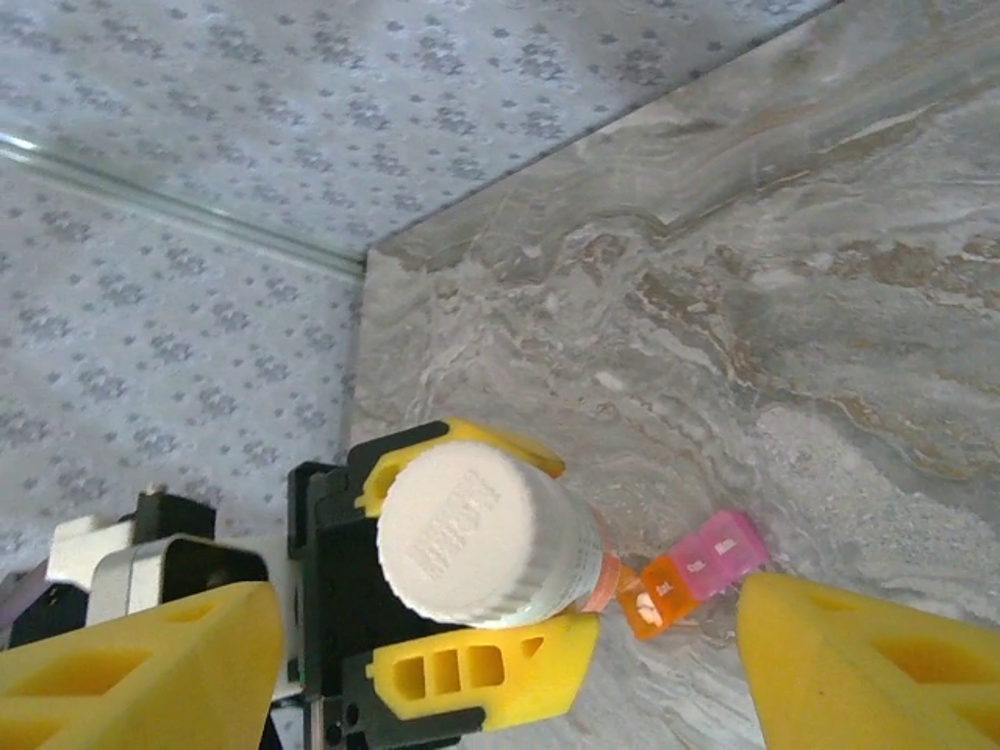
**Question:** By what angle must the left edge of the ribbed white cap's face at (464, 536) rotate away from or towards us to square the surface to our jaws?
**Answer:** Turn it towards us by 20 degrees.

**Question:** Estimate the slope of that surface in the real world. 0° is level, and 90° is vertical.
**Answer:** 27 degrees.

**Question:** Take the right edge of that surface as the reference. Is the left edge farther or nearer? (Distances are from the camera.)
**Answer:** Farther.

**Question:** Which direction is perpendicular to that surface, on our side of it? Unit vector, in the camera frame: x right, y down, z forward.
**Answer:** (-0.35, -0.35, -0.87)

